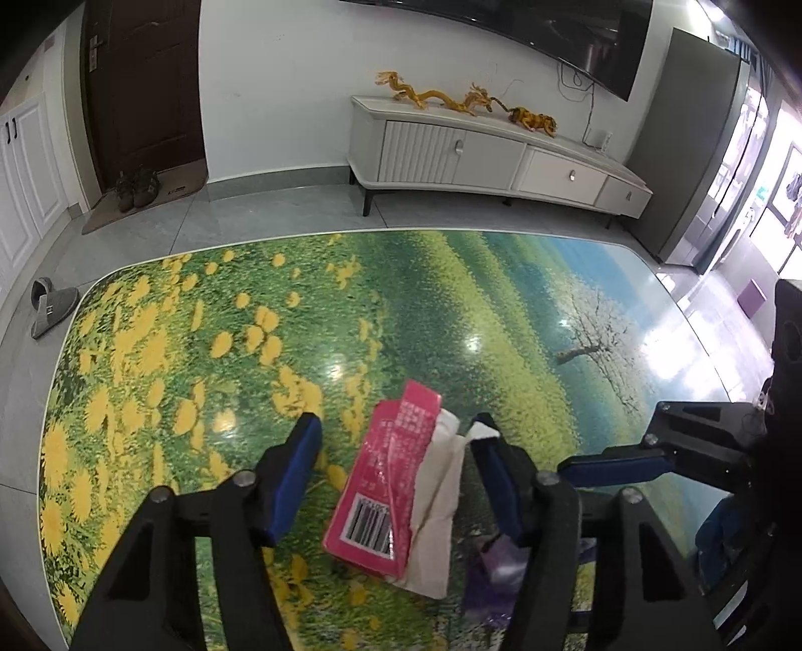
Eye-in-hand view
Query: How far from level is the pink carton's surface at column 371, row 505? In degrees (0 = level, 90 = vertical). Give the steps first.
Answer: Normal (right, down, forward): [0.01, -0.64, -0.77]
Up: [0.15, -0.62, -0.77]
Result: 8°
